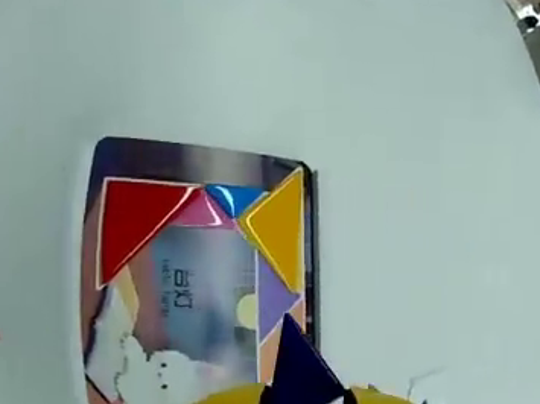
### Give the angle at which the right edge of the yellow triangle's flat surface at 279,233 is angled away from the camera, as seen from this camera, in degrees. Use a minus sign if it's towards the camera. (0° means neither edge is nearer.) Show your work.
Normal (right, down, forward): [0.37, -0.23, -0.90]
Result: 24

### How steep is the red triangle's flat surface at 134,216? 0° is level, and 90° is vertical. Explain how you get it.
Normal (right, down, forward): [0.38, -0.23, -0.89]
Up: [0.37, -0.19, -0.91]
Result: 2°.

